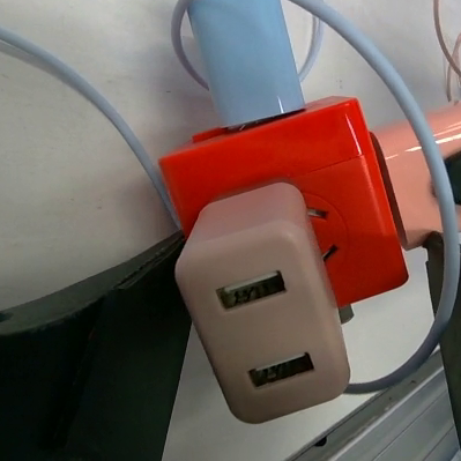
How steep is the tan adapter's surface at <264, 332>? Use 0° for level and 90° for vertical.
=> 52°.
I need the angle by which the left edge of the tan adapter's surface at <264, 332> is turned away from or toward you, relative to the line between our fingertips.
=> Toward by 7°.
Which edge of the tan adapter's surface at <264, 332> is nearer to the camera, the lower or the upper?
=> Upper.
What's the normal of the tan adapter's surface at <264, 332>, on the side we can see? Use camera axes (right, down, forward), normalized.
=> (-0.11, 0.37, -0.92)
